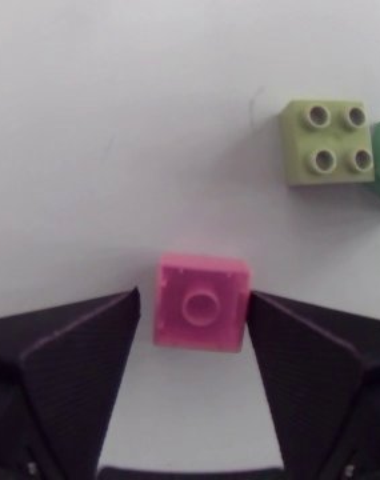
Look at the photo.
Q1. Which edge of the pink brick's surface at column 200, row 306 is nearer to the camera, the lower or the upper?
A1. The upper edge.

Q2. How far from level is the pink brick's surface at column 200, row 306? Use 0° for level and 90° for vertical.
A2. 1°.

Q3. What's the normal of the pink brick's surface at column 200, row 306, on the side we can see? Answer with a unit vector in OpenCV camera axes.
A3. x=-0.02, y=0.14, z=-0.99

